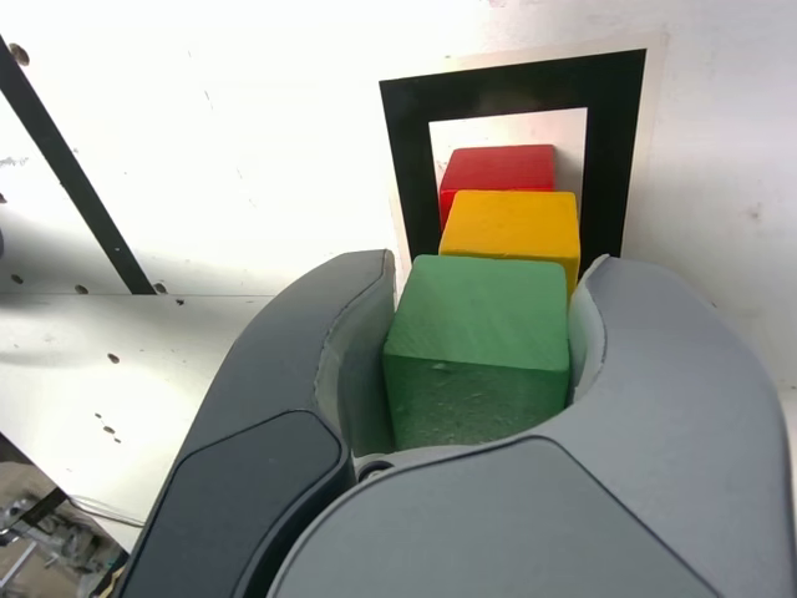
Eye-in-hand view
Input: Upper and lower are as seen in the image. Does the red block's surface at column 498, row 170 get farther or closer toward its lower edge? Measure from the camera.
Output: Closer.
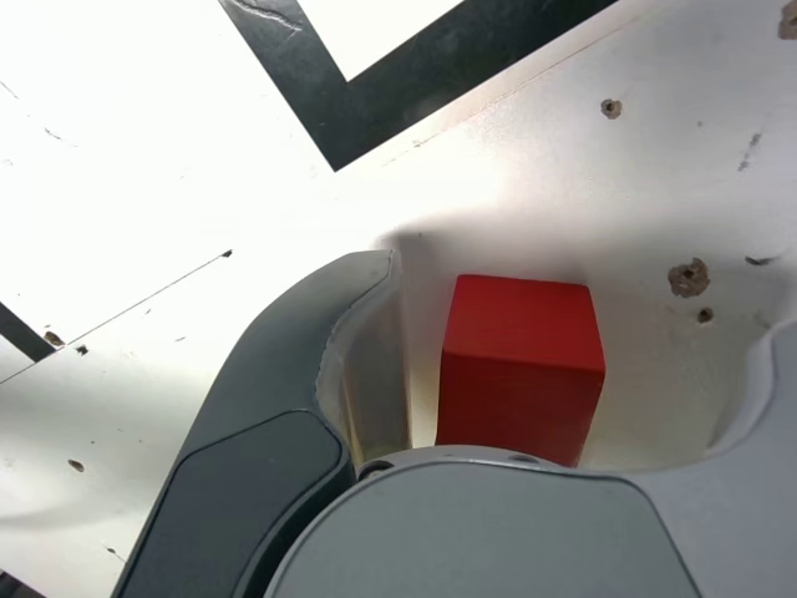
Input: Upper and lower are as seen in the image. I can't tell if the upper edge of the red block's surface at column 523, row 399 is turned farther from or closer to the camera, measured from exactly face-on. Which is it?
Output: Closer.
